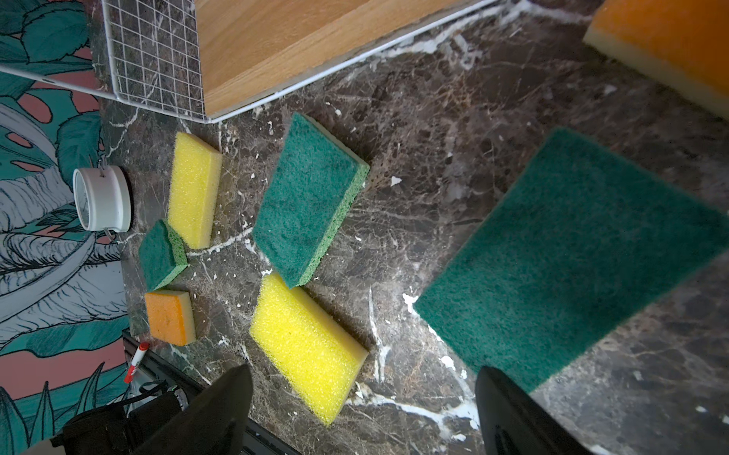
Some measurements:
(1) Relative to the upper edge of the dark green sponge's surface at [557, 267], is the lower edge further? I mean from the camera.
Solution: Yep
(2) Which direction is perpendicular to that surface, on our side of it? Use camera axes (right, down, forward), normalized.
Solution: x=-0.53, y=0.09, z=-0.84
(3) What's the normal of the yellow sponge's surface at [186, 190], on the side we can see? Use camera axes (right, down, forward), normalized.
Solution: x=-0.48, y=0.09, z=-0.87
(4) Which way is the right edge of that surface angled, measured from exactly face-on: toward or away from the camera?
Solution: Toward
